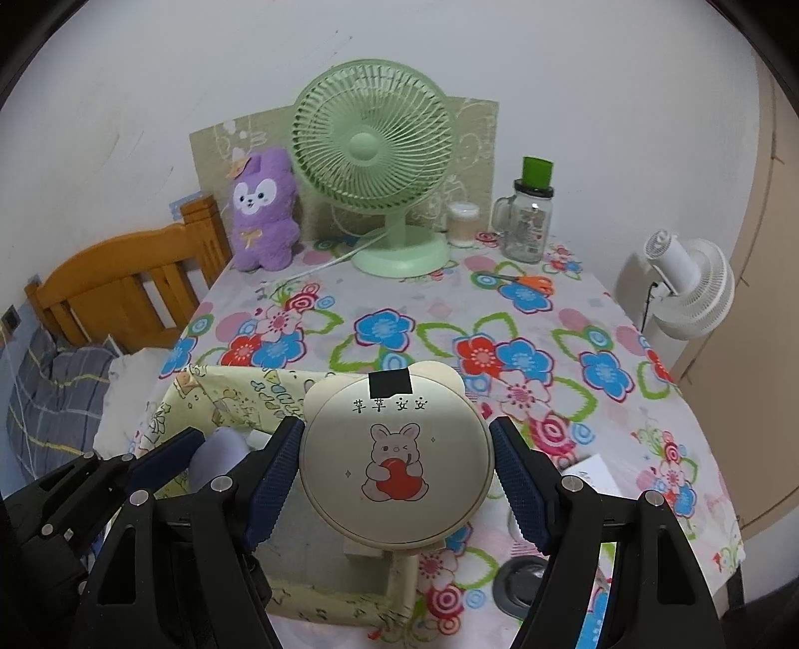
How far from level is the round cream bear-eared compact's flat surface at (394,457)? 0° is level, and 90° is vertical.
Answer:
8°
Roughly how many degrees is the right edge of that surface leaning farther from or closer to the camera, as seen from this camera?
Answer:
3° closer
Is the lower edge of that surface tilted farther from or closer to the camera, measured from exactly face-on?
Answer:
Closer
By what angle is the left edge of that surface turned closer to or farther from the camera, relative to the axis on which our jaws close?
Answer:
3° farther
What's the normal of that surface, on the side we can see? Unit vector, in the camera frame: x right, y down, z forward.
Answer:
[-0.04, -0.67, -0.74]
